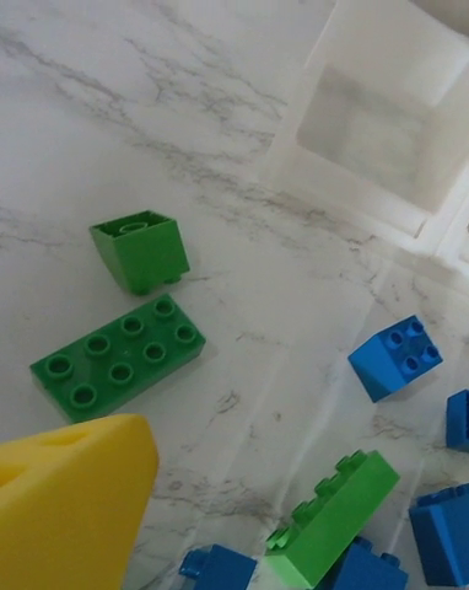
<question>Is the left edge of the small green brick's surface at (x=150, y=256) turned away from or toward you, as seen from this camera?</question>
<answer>toward</answer>
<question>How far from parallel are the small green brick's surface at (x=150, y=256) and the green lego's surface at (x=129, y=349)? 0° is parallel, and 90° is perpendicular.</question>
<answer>47 degrees</answer>
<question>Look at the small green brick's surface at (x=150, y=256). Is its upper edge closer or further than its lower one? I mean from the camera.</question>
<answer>closer</answer>
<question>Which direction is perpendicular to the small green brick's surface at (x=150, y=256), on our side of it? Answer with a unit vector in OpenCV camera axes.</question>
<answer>[0.52, 0.30, -0.80]</answer>
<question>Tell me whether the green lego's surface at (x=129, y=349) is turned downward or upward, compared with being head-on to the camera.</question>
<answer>up</answer>
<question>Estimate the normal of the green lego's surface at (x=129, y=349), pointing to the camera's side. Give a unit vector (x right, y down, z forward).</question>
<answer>[0.23, -0.44, -0.87]</answer>
